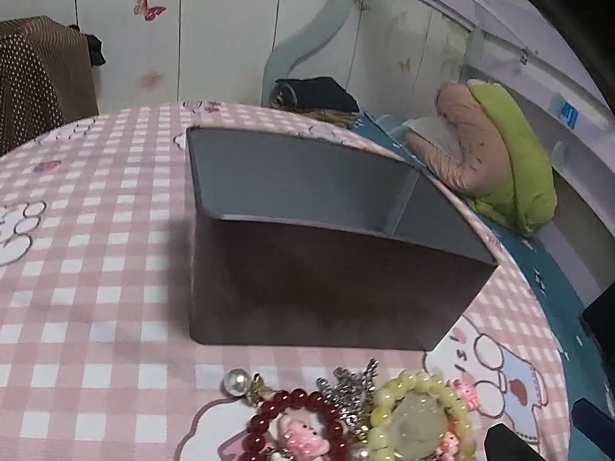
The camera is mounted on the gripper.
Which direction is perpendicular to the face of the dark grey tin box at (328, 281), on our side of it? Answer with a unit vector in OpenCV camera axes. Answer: [0.26, 0.58, -0.77]
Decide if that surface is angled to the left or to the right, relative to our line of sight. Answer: To the right
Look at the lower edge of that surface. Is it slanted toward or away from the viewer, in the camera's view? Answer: Away from the viewer
